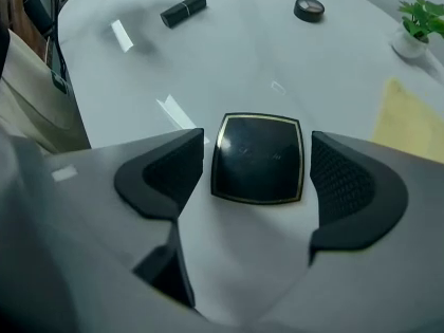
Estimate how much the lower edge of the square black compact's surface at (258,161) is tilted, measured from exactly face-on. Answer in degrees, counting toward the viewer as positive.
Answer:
4
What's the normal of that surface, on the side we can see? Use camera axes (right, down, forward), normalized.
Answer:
(-0.14, -0.04, -0.99)
